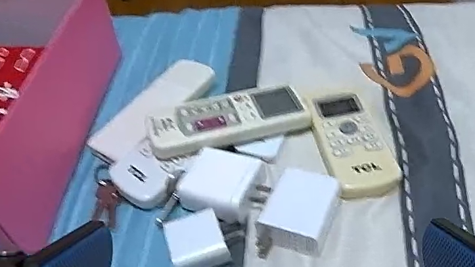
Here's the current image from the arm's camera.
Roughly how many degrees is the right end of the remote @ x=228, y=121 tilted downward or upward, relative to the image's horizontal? 13° up
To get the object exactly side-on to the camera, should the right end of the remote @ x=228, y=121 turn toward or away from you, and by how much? turn it 12° toward me
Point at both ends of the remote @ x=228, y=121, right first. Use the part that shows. x=307, y=102 and x=148, y=139
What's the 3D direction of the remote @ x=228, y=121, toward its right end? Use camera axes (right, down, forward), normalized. x=0.95, y=-0.23, z=0.22
